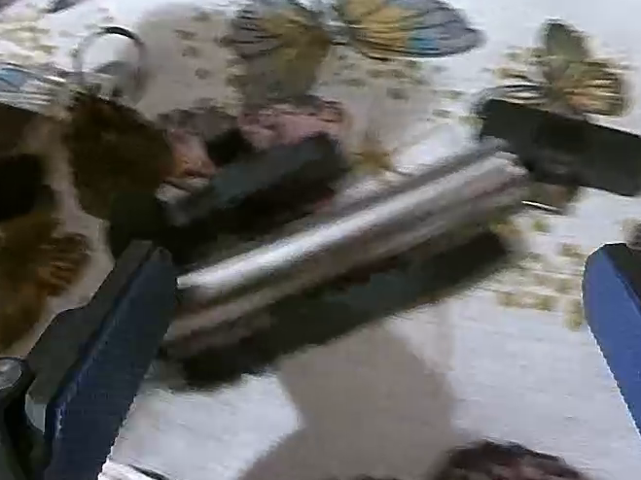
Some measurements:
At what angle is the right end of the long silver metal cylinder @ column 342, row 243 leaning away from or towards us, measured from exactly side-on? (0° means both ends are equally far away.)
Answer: Away from us by 4°.
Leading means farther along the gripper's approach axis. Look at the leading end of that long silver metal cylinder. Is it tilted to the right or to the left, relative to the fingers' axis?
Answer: To the right.
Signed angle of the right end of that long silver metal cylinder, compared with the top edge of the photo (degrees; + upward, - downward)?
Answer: 22
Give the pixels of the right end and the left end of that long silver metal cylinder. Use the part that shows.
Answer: column 525, row 163 and column 156, row 314
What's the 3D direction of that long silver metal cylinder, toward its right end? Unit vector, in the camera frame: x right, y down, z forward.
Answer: [0.92, -0.38, 0.03]
